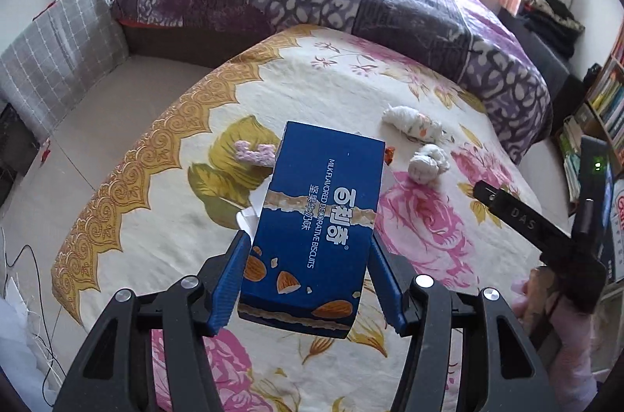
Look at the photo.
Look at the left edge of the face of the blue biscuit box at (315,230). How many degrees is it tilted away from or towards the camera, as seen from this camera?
0 degrees
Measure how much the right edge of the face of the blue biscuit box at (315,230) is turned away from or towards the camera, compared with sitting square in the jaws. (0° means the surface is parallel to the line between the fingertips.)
towards by 3 degrees
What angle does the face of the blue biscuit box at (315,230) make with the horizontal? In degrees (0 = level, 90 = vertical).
13 degrees
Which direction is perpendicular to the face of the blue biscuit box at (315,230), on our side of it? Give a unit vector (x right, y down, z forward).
[-0.02, -0.20, -0.98]
